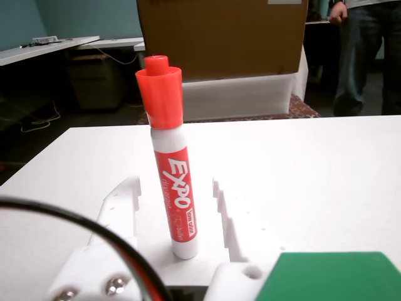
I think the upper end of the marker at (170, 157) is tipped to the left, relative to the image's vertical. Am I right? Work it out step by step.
Ends: upper (148, 56); lower (191, 258)
Result: Yes
